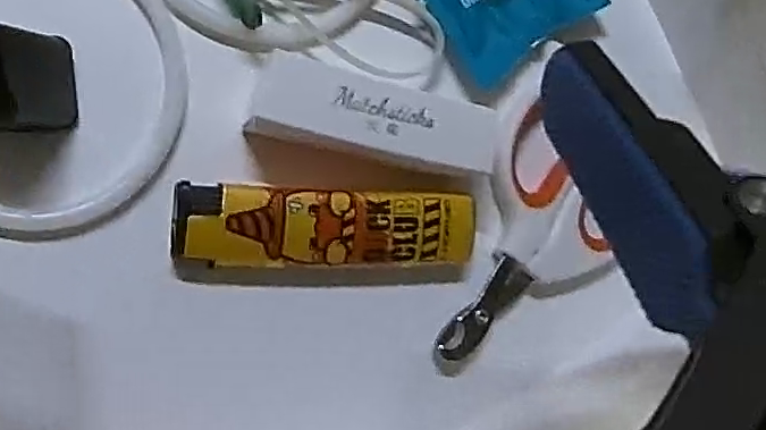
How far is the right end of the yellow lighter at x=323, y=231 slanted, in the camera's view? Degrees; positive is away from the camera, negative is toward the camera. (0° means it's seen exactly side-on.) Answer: 18
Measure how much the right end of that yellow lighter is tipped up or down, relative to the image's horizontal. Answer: Down by 2 deg.
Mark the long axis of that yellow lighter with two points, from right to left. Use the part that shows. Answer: x=474, y=231 and x=172, y=219
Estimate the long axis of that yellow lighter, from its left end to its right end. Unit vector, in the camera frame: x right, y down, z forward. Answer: [0.93, 0.04, 0.37]
